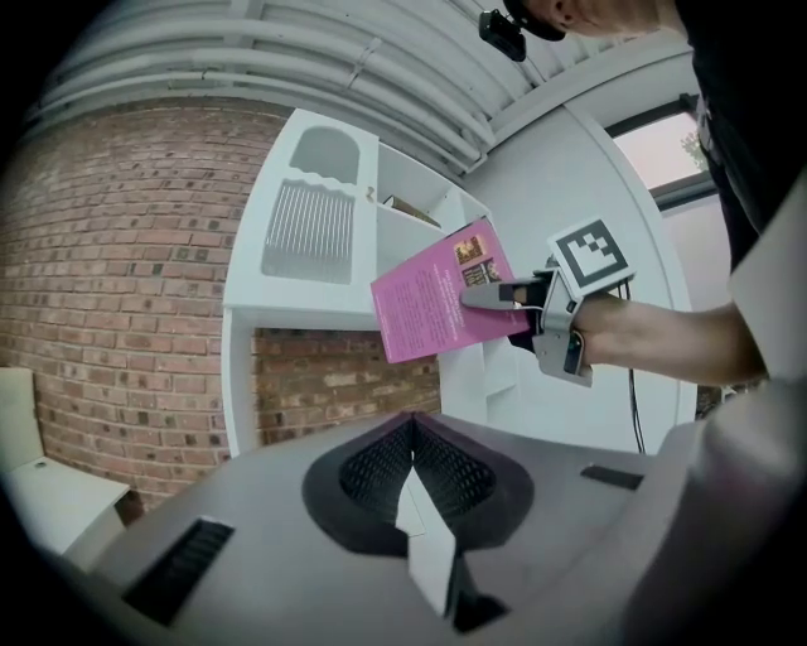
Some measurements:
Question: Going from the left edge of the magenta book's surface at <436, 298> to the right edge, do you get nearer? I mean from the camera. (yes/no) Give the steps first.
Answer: Normal (right, down, forward): (-0.59, 0.00, -0.81)
Result: Yes

